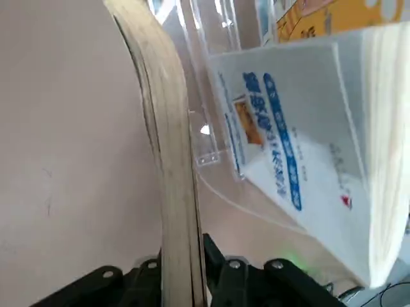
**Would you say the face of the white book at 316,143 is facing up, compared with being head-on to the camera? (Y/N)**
N

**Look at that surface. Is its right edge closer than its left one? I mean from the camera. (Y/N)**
Y

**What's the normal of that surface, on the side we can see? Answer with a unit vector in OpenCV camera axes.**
(-0.90, 0.40, -0.15)

